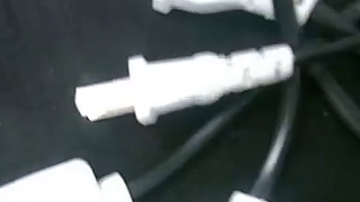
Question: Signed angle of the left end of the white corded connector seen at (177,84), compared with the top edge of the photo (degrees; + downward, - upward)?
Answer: 12

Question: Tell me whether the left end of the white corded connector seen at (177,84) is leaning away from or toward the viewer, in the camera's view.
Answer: Toward

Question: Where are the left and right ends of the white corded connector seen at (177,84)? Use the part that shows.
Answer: (76,106) and (293,60)

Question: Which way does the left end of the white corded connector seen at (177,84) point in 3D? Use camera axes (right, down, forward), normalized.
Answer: (-0.97, 0.16, -0.20)

